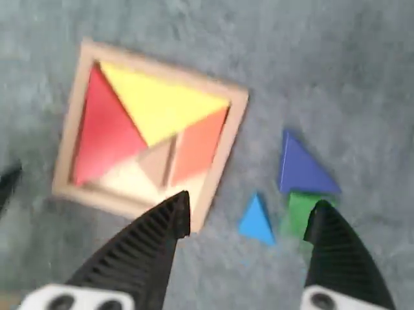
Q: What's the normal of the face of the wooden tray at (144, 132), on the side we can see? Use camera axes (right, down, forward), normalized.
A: (-0.10, 0.24, -0.96)
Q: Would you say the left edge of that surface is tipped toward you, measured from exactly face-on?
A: no
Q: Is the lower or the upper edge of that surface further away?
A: the lower edge
